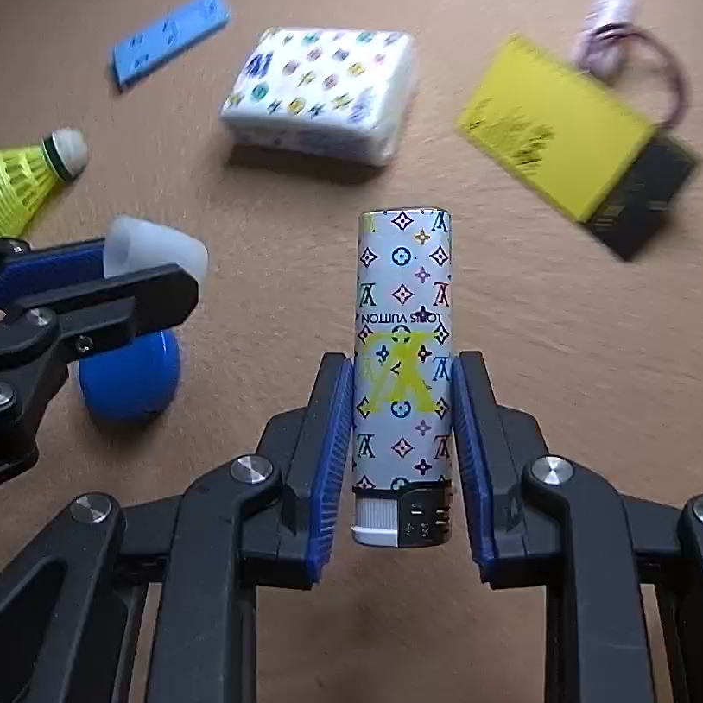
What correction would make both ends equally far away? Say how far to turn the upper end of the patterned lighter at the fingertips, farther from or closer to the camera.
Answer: turn it closer to the camera by 3°
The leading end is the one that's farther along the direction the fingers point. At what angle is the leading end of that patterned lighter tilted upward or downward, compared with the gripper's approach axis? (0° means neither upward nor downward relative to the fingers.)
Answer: upward by 57°
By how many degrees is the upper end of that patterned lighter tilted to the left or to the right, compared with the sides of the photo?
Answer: to the right by 2°
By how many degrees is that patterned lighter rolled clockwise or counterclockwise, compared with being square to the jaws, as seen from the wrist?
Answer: clockwise by 3°
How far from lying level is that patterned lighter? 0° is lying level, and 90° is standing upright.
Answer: 6°
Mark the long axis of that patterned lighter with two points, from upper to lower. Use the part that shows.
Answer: (408, 208) and (393, 547)
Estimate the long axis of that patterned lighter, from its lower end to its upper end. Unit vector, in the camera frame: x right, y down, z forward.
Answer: (0.06, -0.99, 0.09)
